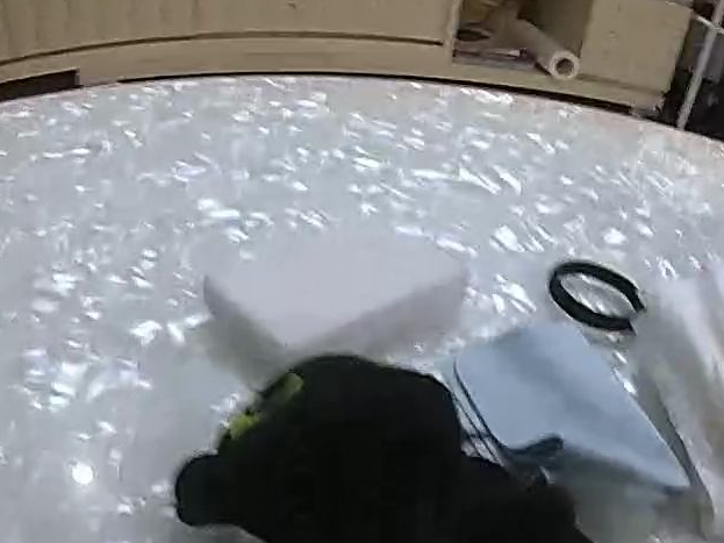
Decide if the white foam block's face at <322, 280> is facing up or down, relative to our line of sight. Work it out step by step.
Normal (right, down, forward): x=0.11, y=-0.80, z=-0.58
Result: up

